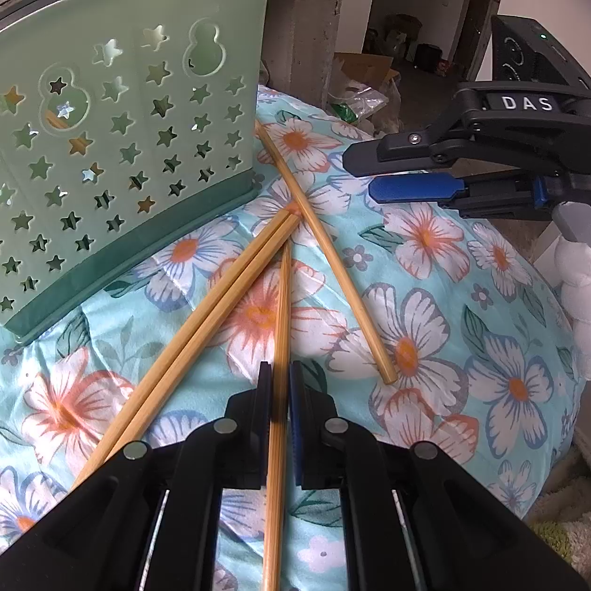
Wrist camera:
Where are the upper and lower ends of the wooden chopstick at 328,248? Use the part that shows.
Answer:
253,120 and 392,383
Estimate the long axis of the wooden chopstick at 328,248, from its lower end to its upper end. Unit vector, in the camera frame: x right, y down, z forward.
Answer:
[-0.35, -0.85, 0.40]
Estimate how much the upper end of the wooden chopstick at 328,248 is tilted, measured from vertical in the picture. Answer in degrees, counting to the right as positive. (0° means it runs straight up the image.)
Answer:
-28
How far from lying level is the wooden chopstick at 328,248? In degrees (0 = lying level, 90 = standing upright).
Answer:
5°
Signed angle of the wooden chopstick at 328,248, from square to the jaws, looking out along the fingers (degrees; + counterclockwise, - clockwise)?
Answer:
25
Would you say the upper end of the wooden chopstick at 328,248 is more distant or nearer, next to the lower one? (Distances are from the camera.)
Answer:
More distant
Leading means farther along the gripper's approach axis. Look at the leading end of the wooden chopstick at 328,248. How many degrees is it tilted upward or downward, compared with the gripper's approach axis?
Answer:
Up by 49°
